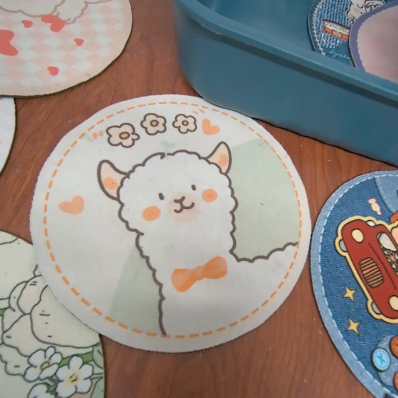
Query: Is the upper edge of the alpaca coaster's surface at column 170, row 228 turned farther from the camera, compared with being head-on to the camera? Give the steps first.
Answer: Normal (right, down, forward): [0.06, -0.49, -0.87]
Result: Yep.
